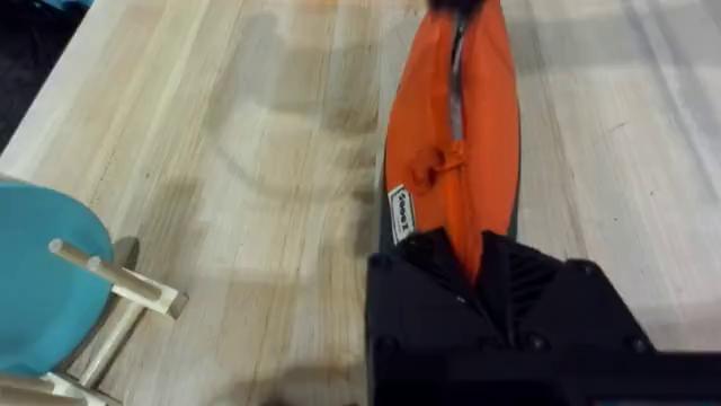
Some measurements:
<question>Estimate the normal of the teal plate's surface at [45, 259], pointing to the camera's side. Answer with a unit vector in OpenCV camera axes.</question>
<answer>[0.85, 0.29, -0.43]</answer>
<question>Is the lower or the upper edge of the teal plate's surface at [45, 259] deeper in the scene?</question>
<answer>Lower.</answer>
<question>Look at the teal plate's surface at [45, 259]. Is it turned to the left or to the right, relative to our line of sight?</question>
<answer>Right.</answer>
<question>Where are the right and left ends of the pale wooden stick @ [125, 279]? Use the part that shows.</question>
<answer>[160, 296] and [87, 260]</answer>
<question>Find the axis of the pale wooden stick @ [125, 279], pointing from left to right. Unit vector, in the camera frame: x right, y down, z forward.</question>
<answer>[0.09, 0.46, 0.88]</answer>
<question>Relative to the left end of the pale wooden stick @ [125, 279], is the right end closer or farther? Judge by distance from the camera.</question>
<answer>Farther.</answer>
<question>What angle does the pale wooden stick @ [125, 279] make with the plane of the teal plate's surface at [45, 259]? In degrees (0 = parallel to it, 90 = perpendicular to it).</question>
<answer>9 degrees.</answer>
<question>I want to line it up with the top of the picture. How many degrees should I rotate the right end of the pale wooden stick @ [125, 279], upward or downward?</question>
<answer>Turn it 26 degrees up.</answer>
